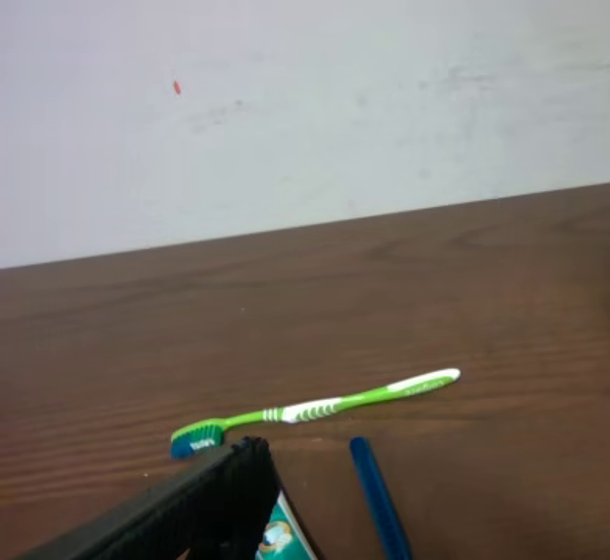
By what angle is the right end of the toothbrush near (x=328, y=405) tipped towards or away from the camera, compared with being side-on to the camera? 11 deg towards.
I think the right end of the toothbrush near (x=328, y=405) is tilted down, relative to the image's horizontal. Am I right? No.
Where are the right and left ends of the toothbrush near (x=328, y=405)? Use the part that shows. (x=460, y=376) and (x=168, y=440)
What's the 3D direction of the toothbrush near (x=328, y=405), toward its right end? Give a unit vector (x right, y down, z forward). x=0.97, y=-0.18, z=-0.18
